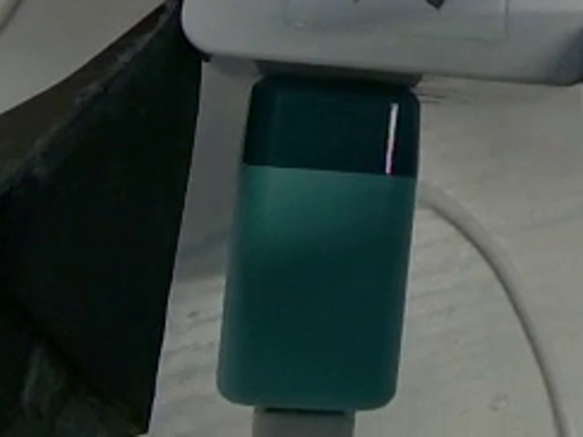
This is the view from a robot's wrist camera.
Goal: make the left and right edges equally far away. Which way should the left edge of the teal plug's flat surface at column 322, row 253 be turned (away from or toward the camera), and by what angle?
Turn it away from the camera by 7°
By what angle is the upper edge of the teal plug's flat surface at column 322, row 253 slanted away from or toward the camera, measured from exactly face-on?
Toward by 10°
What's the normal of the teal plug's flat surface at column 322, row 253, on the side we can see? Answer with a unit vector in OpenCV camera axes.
(0.08, 0.14, -0.99)
